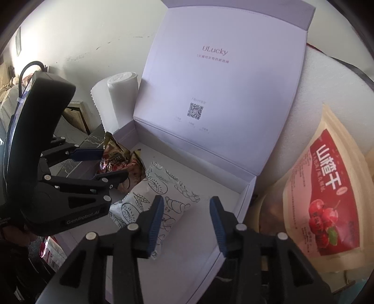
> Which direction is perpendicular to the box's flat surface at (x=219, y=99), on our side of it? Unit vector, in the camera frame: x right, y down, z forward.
x=-0.44, y=0.25, z=-0.86
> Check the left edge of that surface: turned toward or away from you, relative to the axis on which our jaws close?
Away.
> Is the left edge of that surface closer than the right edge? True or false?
False.
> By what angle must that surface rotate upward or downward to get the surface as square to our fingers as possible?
Turn it up by 6 deg.
